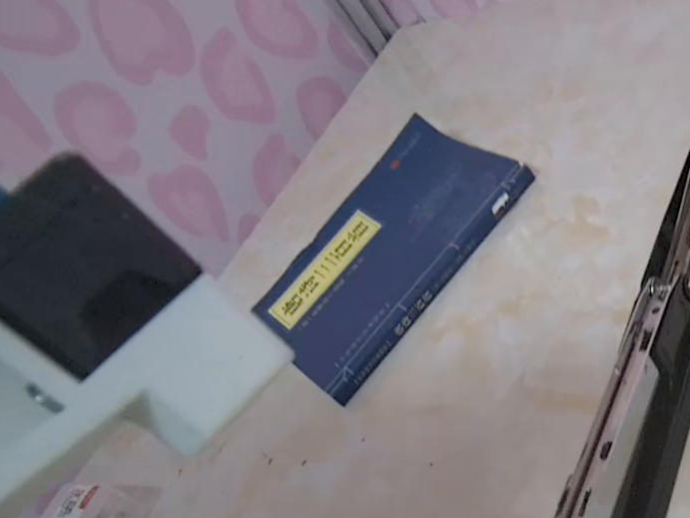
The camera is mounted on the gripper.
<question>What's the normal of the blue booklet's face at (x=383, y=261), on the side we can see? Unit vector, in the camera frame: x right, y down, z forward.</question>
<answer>[-0.63, -0.65, -0.43]</answer>
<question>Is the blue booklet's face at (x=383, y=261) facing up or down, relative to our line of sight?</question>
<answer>up</answer>
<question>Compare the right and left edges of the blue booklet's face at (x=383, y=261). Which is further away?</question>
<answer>left</answer>
